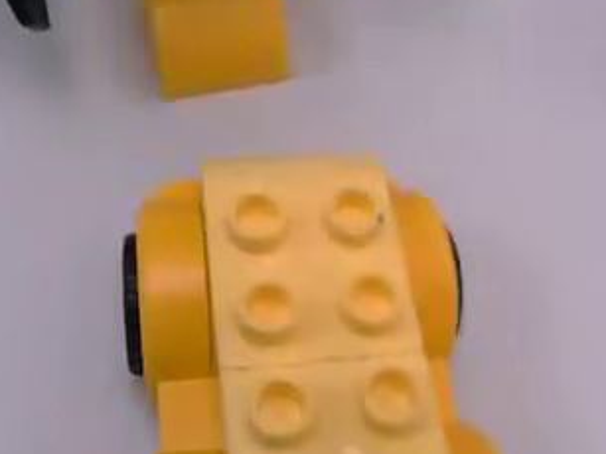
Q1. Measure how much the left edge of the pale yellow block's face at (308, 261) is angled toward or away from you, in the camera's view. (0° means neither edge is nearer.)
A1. toward me by 5°

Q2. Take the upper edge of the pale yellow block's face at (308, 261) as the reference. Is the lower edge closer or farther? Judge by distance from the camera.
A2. closer

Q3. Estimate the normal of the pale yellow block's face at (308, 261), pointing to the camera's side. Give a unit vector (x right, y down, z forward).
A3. (0.07, -0.52, -0.85)

